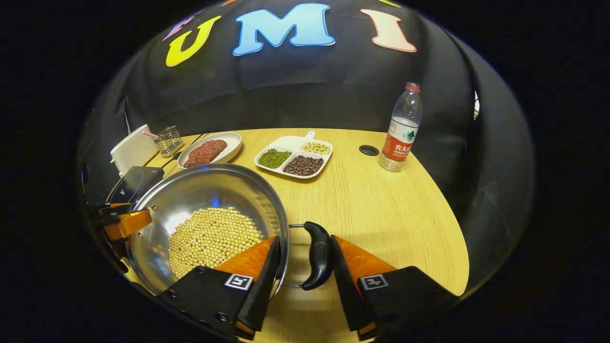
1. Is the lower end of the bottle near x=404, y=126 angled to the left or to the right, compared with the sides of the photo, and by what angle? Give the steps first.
Ends: lower x=389, y=170; upper x=411, y=82
Result: 14° left
